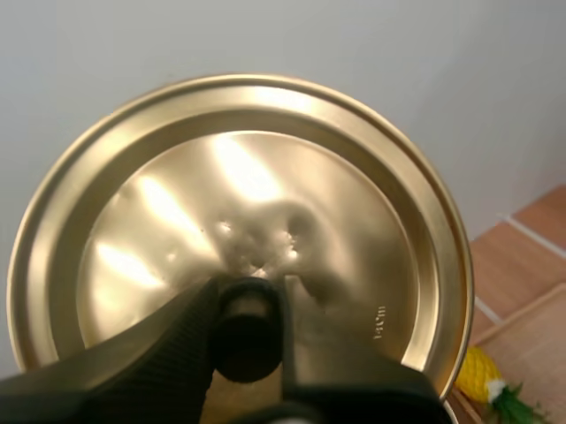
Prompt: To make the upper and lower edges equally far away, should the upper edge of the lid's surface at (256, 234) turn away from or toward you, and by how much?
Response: turn it away from me by 6 degrees

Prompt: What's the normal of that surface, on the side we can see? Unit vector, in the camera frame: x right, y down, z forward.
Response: x=0.03, y=0.05, z=-1.00

